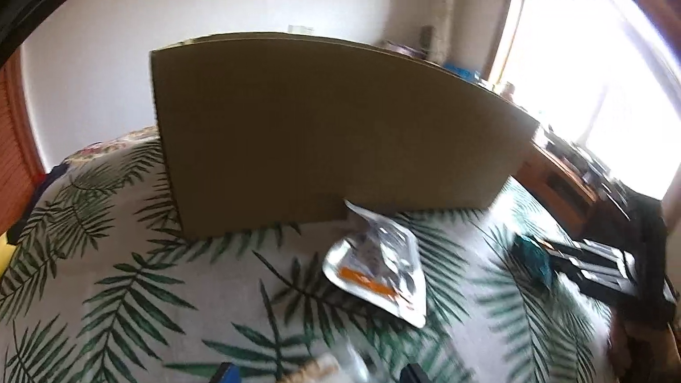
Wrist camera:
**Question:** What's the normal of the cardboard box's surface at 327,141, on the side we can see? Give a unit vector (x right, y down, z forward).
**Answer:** x=0.38, y=0.61, z=-0.70

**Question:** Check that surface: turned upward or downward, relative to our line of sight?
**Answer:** down

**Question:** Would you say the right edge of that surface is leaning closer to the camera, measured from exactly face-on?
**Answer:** no

